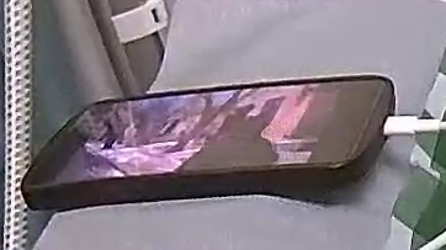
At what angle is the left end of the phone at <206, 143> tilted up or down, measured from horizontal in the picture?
7° down.
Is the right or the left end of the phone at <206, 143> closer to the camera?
Right.
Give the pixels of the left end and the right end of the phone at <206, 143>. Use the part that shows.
<21, 172> and <395, 124>
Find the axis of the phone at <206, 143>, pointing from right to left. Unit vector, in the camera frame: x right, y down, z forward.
(-0.95, 0.09, 0.31)
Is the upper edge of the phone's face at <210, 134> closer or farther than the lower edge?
Farther.
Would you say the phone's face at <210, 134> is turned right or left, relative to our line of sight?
Left.
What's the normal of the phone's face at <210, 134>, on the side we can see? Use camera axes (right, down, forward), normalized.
(-0.23, -0.86, -0.45)
